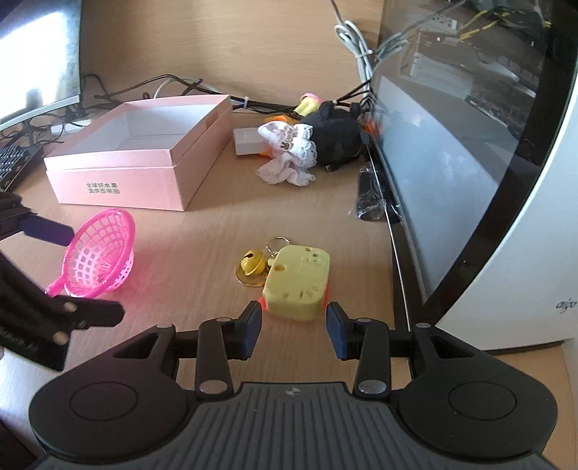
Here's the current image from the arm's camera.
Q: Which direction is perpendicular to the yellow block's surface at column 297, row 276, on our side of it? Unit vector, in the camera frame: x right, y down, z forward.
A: (-0.01, -0.75, -0.66)
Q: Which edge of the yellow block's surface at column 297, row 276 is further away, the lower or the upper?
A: Upper
